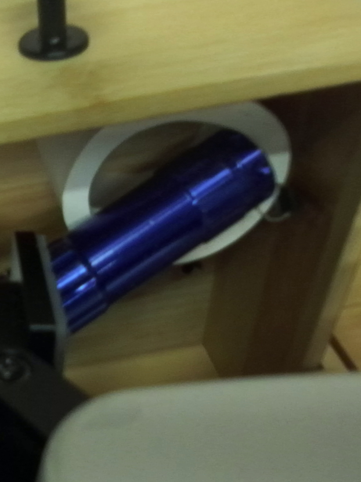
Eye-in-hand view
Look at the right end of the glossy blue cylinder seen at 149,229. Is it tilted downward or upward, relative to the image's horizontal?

up

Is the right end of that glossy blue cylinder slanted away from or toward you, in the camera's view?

away

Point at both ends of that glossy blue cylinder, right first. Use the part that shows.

261,151 and 47,300

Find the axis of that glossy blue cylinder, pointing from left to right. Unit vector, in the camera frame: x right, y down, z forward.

[0.79, -0.58, 0.19]

